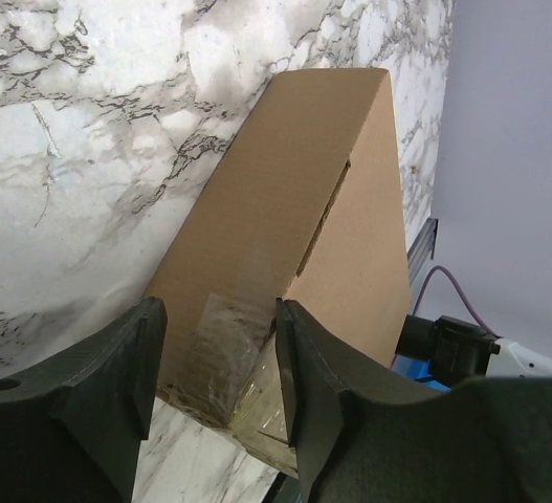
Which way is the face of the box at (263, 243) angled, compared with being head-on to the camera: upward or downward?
up
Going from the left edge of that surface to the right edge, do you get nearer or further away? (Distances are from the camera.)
nearer
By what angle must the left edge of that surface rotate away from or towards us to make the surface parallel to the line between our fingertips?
turn it 20° towards us
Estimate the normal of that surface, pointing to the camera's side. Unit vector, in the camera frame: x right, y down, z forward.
(-0.26, -0.49, -0.83)
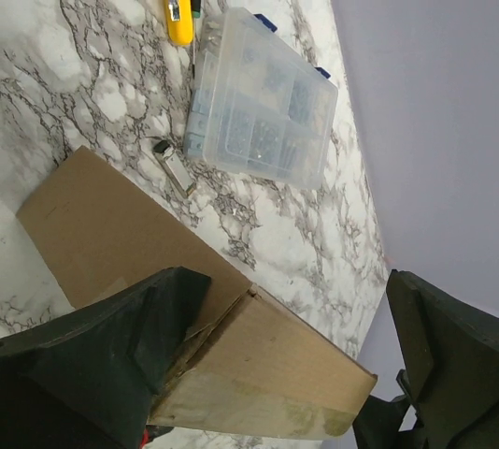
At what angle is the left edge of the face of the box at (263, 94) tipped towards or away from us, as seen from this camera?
54° towards
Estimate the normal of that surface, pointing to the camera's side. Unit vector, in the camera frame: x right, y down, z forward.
(0.79, 0.22, -0.58)
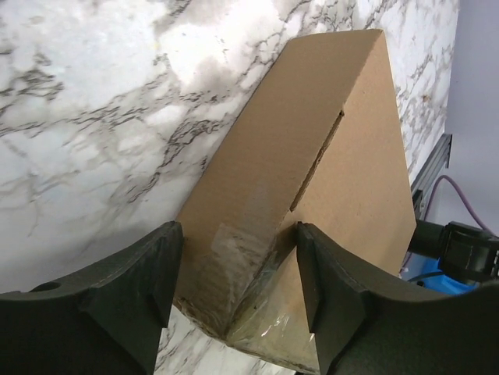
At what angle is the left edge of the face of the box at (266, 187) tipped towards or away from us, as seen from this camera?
28° away
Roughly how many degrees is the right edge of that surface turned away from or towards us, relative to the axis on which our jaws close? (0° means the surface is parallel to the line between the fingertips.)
26° towards
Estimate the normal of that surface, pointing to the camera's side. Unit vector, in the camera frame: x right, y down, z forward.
(-0.45, -0.49, -0.75)
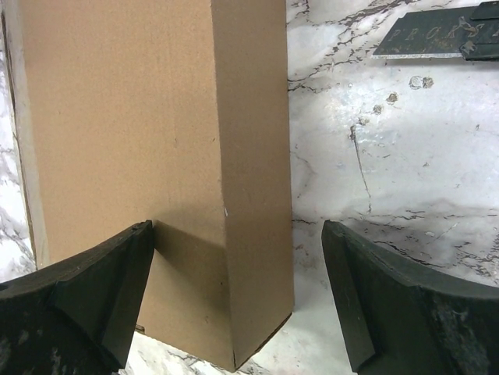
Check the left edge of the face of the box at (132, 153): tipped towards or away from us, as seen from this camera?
away
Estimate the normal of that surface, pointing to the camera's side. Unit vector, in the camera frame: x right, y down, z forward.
(-0.53, 0.13, -0.84)
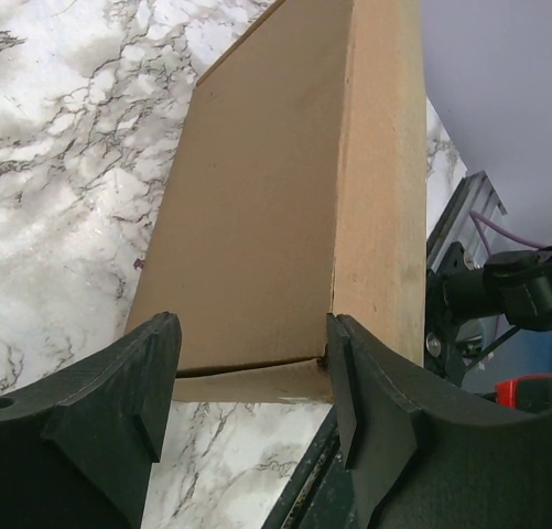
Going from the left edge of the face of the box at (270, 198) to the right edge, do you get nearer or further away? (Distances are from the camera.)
nearer
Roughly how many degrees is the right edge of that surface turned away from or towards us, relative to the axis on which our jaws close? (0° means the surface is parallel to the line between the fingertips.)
48° towards
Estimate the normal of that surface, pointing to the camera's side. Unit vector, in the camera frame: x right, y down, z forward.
(-0.73, -0.37, -0.57)
